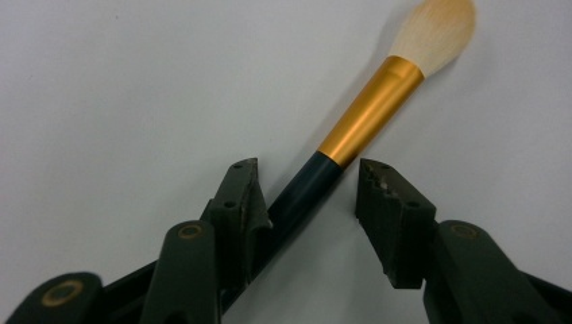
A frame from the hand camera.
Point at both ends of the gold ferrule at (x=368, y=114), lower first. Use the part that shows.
(x=329, y=159) and (x=411, y=62)
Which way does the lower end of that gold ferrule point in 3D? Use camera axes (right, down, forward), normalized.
(-0.65, 0.76, -0.05)
